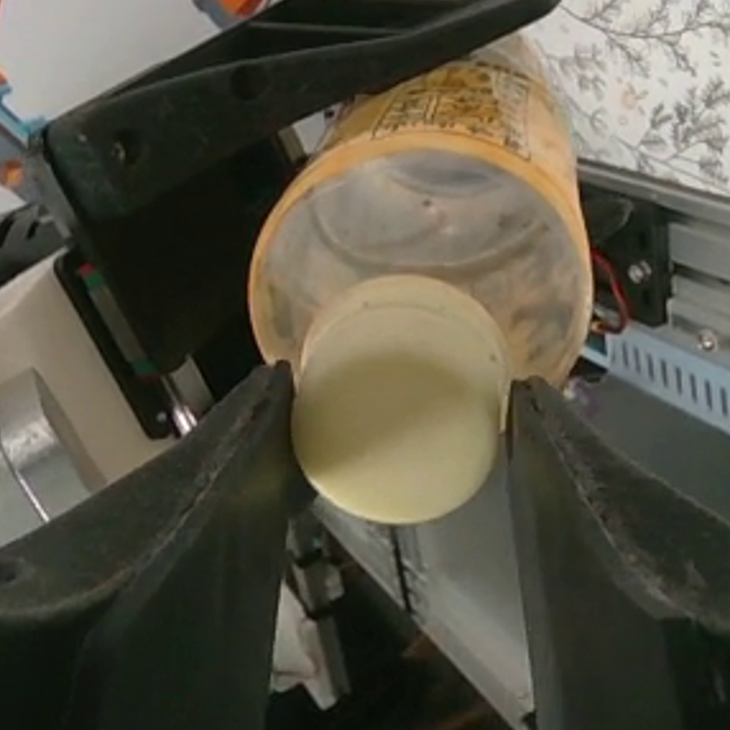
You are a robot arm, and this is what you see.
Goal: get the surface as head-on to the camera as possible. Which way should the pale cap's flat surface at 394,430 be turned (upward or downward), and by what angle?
turn it up by 18 deg

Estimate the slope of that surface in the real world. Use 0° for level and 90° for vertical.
61 deg

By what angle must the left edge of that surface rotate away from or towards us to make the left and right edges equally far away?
turn it towards us by 3 deg

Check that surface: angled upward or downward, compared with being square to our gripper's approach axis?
up

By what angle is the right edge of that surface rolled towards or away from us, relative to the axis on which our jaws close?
towards by 2 deg

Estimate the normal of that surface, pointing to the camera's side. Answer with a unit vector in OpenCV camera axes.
[-0.08, 0.24, -0.97]

